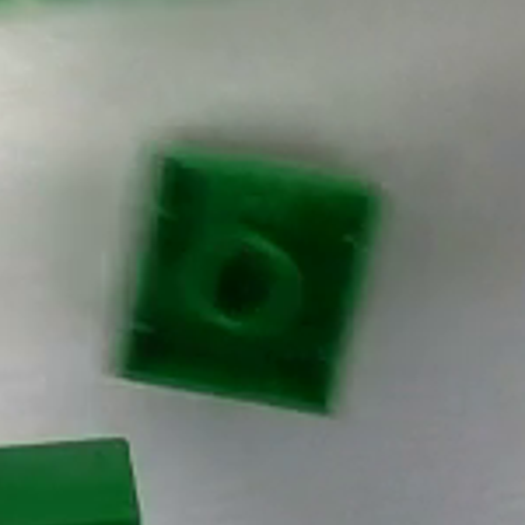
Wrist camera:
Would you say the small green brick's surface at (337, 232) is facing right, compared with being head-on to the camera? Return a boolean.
True

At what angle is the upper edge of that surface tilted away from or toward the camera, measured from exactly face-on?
Toward the camera by 4 degrees.

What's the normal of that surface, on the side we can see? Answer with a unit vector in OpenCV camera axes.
[0.16, 0.08, -0.98]

